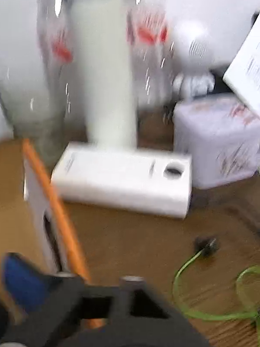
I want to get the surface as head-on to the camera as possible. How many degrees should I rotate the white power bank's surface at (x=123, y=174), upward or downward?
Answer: Turn it 50 degrees downward
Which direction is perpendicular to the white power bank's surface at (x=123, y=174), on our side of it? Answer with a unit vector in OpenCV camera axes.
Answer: x=-0.01, y=-0.77, z=-0.64
